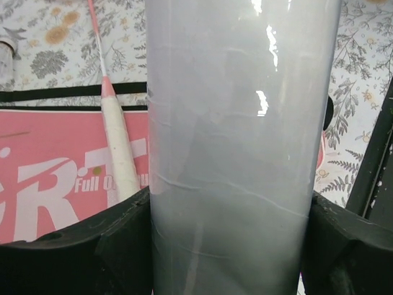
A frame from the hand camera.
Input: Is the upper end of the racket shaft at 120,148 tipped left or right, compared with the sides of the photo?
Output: Left.
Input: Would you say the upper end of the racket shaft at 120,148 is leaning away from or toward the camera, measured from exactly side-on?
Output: Away from the camera.
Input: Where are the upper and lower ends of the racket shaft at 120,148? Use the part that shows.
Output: 110,96 and 129,199
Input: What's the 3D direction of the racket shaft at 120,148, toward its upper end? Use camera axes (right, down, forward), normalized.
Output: [-0.27, -0.84, 0.47]
